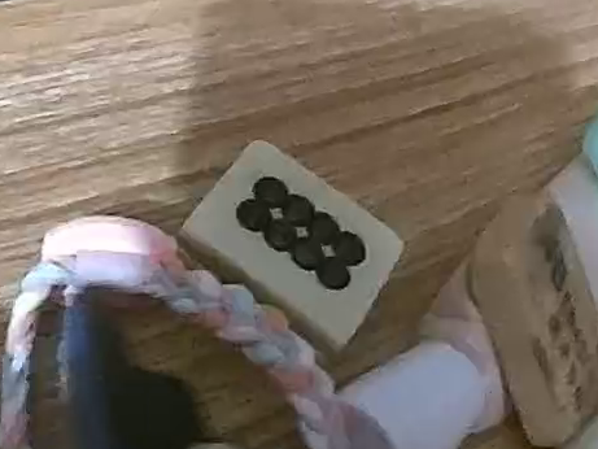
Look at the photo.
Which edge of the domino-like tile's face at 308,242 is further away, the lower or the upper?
The upper edge.
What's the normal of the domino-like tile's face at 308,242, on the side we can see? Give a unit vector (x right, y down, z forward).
(0.32, -0.49, -0.81)
